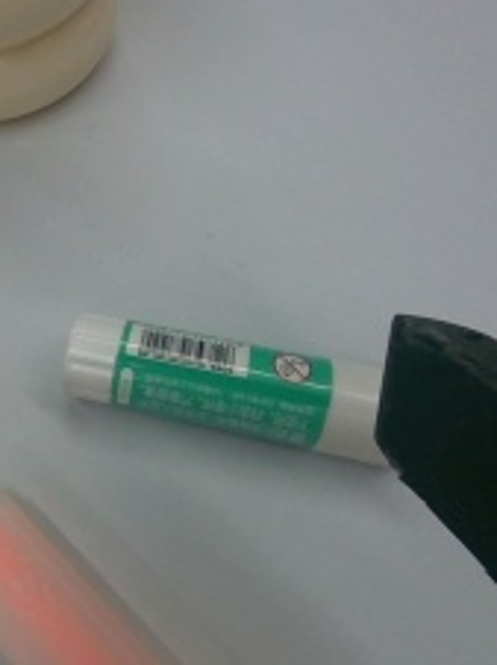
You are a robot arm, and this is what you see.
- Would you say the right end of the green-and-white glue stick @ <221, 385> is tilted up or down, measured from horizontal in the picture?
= Down.
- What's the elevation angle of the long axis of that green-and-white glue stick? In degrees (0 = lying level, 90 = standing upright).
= 0°.
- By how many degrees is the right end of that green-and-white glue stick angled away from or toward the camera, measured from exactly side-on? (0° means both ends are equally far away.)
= 4° away from the camera.
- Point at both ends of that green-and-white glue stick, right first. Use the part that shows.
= <394, 423> and <67, 351>
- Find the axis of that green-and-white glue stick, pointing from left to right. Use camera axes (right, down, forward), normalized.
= x=0.97, y=0.20, z=0.09
